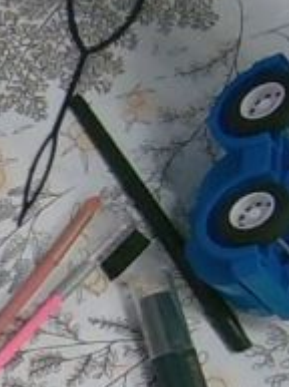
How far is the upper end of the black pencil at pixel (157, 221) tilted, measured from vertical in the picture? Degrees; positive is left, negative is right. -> 34
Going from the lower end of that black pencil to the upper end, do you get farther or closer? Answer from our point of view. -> farther
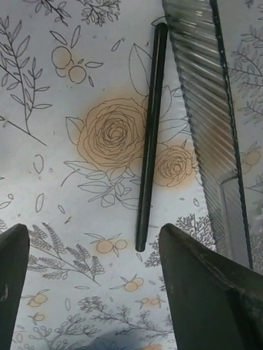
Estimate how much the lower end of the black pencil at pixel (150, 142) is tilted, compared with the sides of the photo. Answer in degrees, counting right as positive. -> -5
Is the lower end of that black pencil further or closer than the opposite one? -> further
